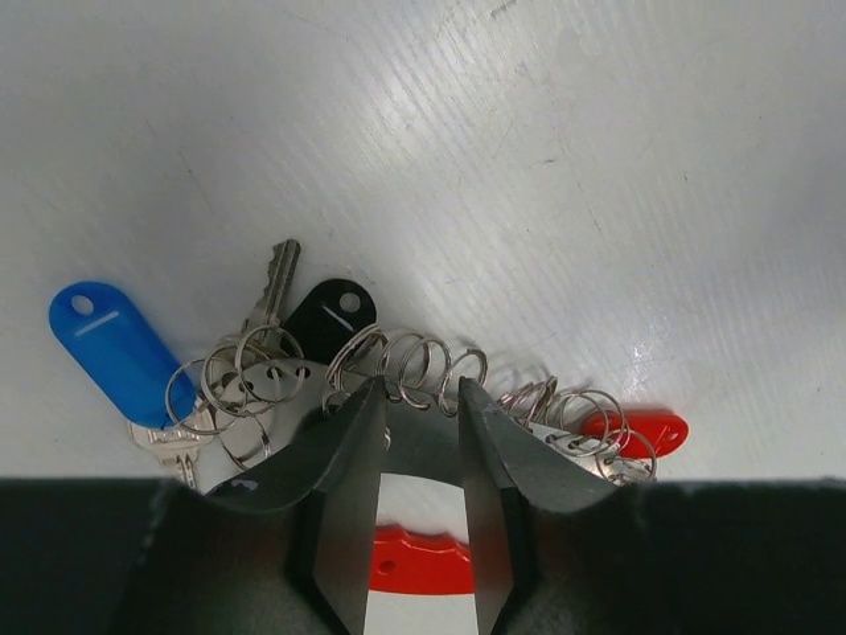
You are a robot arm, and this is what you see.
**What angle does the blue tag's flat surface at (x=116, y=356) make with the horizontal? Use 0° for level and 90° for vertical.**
7°

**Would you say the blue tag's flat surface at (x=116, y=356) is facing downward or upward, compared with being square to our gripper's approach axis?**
up

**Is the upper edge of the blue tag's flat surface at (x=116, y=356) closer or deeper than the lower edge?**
closer

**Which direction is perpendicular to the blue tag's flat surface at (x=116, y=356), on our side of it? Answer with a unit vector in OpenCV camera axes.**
(0.24, 0.24, -0.94)

